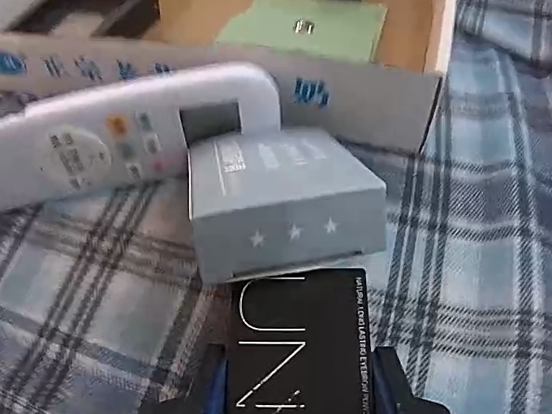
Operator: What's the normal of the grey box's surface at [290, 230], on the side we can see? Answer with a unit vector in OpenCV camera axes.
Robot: [0.12, 0.38, -0.92]
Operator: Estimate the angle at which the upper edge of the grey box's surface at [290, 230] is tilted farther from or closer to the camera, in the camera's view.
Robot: closer by 25°
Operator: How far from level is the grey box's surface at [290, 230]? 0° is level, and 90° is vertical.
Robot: 61°
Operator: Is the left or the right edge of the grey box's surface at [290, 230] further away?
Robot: right
